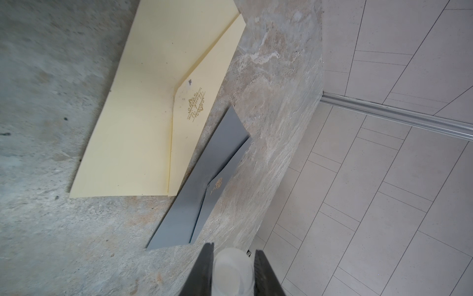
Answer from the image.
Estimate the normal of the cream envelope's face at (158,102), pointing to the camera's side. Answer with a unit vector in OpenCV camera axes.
(0.77, 0.37, -0.51)

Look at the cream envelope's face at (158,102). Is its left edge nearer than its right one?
Yes

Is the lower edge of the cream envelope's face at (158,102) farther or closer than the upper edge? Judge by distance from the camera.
Farther

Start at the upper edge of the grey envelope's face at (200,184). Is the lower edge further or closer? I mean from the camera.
Further

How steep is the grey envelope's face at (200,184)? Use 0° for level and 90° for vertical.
0°

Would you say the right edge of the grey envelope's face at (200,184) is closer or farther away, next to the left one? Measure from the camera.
Farther away

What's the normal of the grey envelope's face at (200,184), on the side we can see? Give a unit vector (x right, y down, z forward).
(0.78, 0.38, -0.50)

